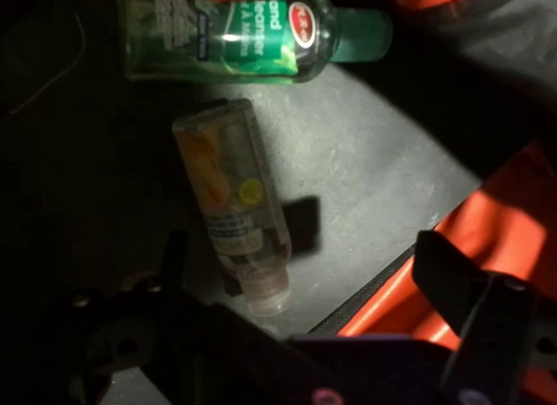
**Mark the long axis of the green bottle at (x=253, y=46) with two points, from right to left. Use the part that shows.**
(x=391, y=38) and (x=122, y=53)

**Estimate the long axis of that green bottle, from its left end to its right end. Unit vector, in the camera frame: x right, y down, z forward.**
[0.91, -0.15, 0.38]

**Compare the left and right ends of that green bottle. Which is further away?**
the right end

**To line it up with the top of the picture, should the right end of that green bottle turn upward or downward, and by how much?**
turn it downward by 3 degrees

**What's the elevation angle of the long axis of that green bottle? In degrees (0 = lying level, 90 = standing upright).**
3 degrees

